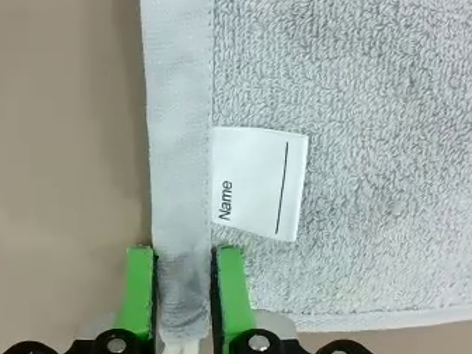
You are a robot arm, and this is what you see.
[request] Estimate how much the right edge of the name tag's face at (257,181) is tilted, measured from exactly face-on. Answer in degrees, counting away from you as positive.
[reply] 5
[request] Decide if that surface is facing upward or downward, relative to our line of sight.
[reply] Downward.
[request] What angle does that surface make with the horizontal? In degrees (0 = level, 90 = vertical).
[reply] 4°.
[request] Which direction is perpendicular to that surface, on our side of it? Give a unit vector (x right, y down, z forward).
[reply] x=0.04, y=0.37, z=-0.93
